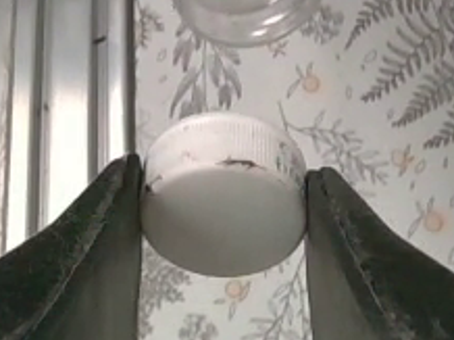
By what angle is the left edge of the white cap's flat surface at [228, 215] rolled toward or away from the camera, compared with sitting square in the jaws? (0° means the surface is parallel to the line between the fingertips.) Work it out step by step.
Normal (right, down, forward): x=0.01, y=0.64, z=-0.77
Line between the fingertips: x=1.00, y=0.01, z=-0.01
Result: Toward the camera by 1 degree.
